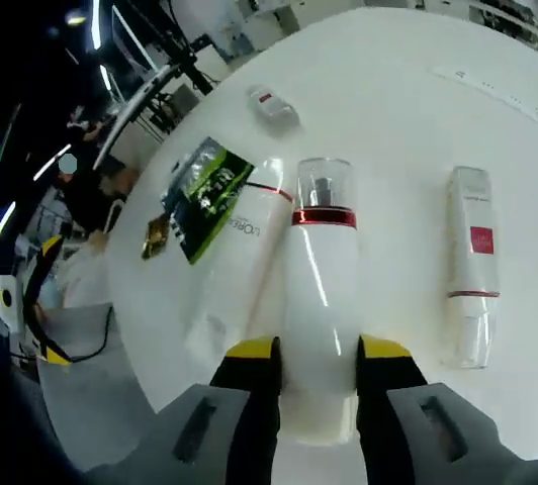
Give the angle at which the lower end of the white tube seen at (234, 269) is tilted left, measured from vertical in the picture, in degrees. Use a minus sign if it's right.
20
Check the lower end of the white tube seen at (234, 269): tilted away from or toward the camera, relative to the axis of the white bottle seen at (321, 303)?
away
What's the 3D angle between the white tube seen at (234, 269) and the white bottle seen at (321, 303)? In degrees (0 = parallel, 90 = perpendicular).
26°
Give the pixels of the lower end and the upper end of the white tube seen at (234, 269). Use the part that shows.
(202, 381) and (282, 161)
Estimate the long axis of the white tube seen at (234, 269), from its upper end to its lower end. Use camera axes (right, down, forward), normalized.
[-0.39, 0.92, 0.04]
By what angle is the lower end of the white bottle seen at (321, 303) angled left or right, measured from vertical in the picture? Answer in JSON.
{"direction": "left", "degrees": 1}
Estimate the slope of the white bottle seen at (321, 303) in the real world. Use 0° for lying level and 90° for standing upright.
1°
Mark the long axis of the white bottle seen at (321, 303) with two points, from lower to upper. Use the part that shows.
(317, 444) and (324, 159)
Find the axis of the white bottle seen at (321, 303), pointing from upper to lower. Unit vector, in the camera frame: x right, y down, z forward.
[-0.10, 0.95, -0.30]
